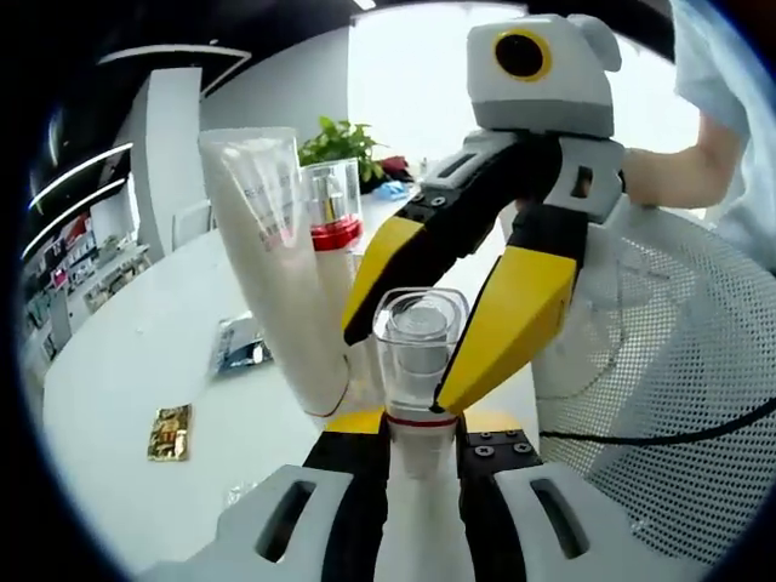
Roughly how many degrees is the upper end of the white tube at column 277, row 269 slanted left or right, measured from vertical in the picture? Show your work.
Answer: Ends: upper column 247, row 117; lower column 338, row 413
Result: left by 17°
